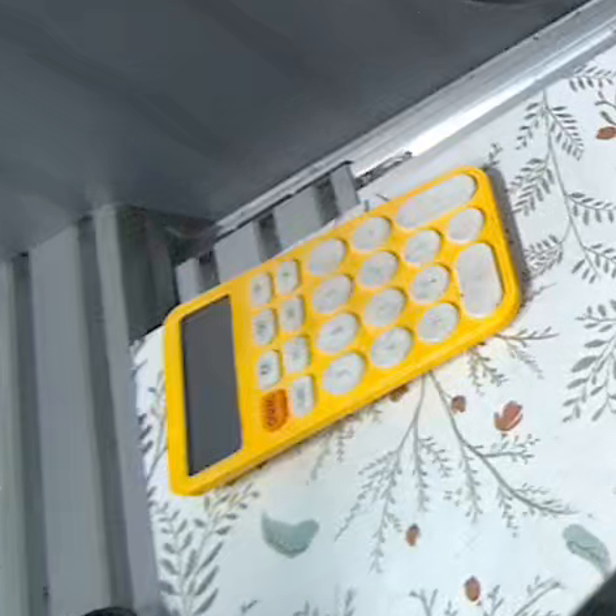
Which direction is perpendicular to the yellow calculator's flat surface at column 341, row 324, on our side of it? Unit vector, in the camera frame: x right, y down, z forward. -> x=-0.61, y=-0.38, z=-0.69
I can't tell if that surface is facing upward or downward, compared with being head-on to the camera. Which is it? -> up
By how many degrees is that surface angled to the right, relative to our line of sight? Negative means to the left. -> -40
